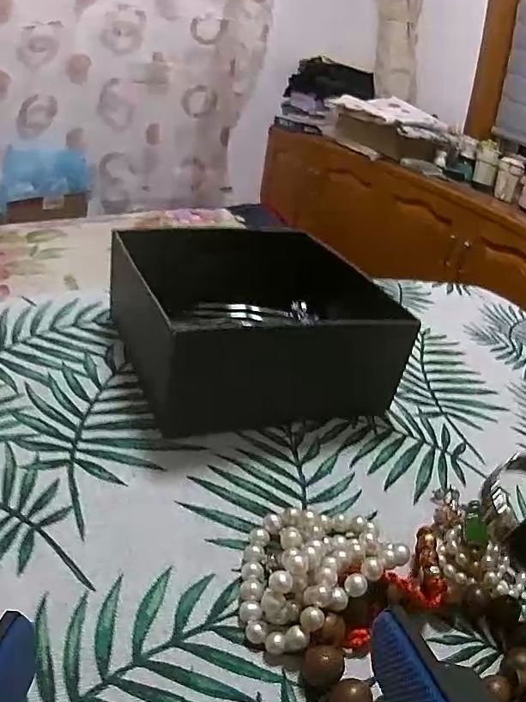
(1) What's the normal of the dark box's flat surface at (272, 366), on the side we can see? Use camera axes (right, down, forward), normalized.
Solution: [0.39, 0.54, -0.75]
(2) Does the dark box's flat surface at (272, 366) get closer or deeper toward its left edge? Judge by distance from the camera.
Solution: closer
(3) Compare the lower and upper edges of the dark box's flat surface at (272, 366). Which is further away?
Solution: lower
